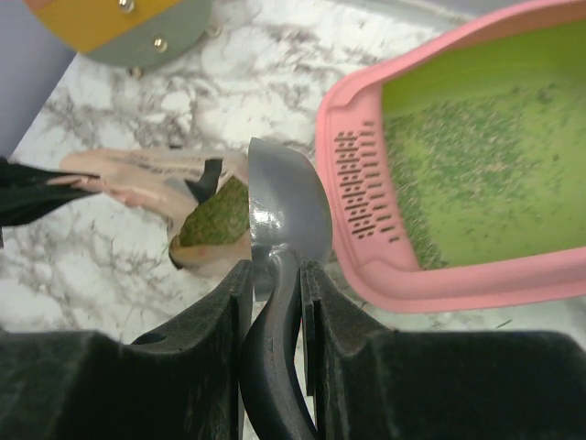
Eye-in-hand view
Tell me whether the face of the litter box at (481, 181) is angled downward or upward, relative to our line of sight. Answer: Up
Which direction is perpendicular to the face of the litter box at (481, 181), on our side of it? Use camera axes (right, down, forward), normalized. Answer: x=-0.23, y=-0.23, z=-0.95
